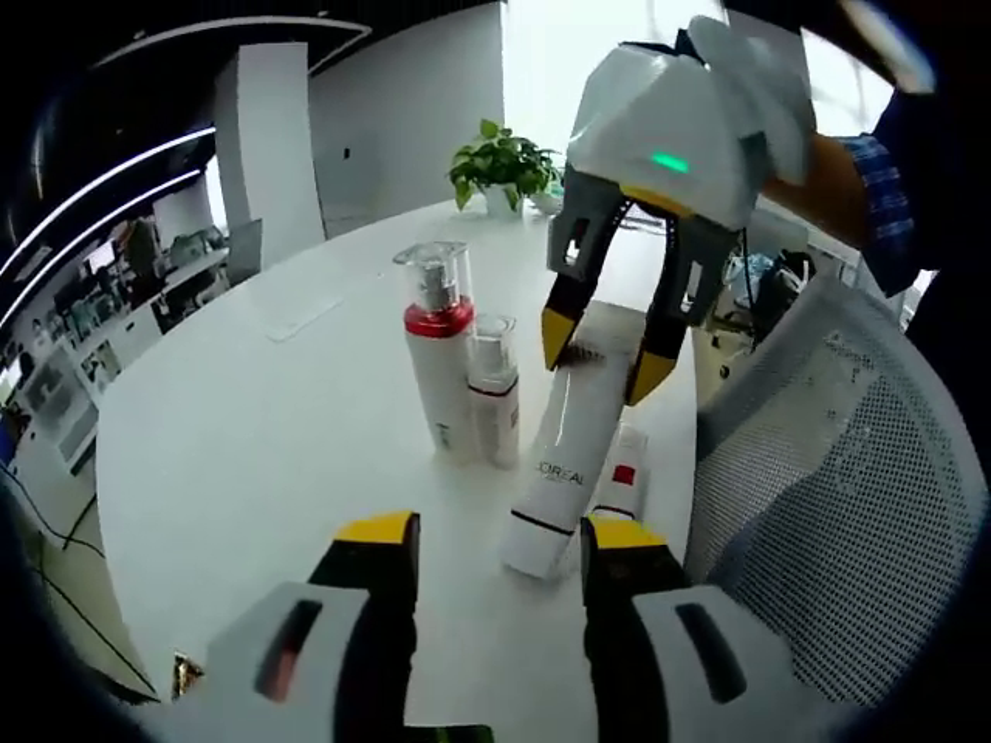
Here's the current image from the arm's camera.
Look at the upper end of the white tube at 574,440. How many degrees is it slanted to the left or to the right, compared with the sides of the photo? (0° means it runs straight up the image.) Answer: right by 18°
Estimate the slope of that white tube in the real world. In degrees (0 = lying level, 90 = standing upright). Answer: 35°
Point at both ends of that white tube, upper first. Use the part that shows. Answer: 612,304 and 525,572
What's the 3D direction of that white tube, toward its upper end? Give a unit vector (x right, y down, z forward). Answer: (0.34, -0.91, 0.23)
